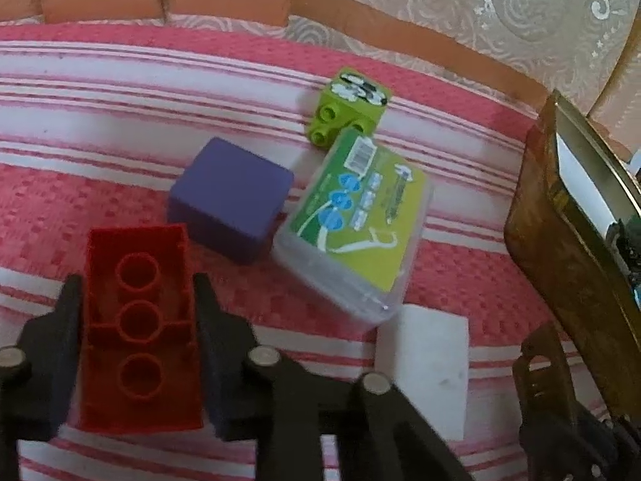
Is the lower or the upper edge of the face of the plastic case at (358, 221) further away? upper
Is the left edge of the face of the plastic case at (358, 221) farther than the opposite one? no
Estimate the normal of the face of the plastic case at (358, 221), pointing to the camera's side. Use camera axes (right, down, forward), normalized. [0.35, -0.52, -0.78]
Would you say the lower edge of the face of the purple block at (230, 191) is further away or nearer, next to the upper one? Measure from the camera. nearer
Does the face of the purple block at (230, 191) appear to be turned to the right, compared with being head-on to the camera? yes
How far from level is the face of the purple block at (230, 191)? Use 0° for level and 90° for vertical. 2°
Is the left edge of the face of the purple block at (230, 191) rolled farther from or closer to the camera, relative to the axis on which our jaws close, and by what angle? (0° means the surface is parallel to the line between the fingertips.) 2° farther
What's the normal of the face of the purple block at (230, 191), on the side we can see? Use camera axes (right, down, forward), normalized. [0.36, -0.51, -0.78]
